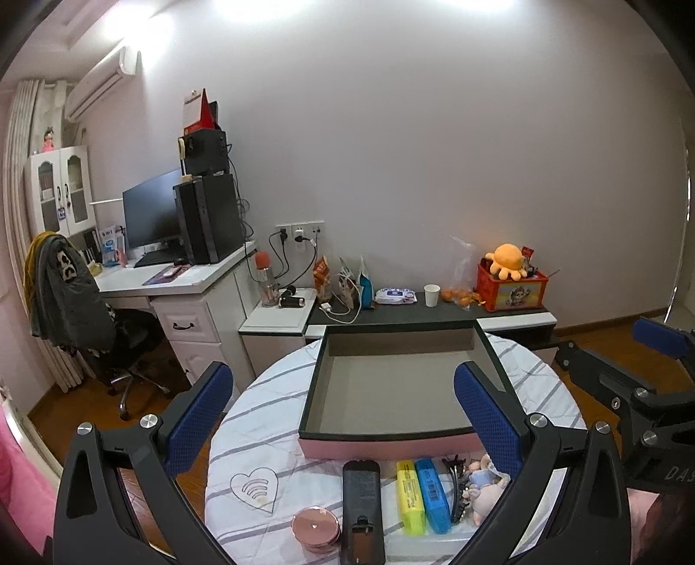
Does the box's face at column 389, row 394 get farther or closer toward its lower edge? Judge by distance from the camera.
Closer.
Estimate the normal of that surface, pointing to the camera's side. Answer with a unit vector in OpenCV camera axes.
x=-0.08, y=-0.91, z=-0.41
